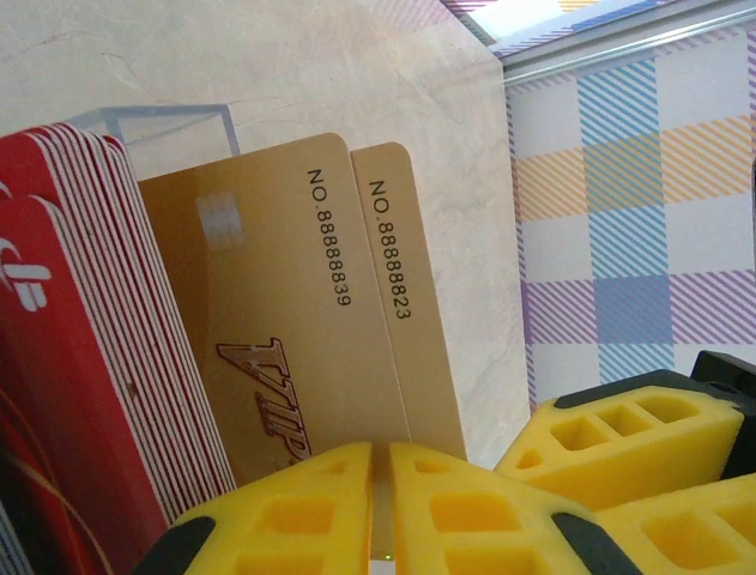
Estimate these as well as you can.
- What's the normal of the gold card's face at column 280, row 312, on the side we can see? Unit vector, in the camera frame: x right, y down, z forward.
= [-0.33, 0.27, -0.91]
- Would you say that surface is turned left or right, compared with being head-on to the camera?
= left
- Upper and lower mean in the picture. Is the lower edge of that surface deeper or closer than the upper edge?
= deeper
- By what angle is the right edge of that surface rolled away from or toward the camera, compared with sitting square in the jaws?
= 20° toward
